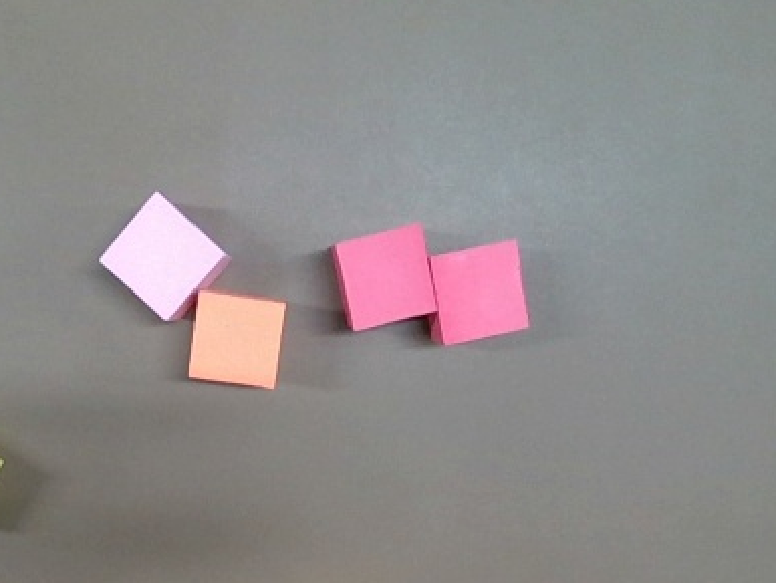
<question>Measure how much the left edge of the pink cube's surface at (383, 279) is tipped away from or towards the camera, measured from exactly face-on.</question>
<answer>Towards by 4 deg</answer>
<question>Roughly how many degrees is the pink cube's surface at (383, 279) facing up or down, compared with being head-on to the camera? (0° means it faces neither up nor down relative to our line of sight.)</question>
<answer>0 deg</answer>
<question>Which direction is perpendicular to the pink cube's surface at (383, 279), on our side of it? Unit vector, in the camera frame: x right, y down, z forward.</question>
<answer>x=0.08, y=0.01, z=-1.00</answer>
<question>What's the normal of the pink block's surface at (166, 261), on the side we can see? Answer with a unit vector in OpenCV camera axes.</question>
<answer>x=0.09, y=0.03, z=-1.00</answer>
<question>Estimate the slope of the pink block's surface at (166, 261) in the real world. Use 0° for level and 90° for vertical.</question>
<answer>1 deg</answer>
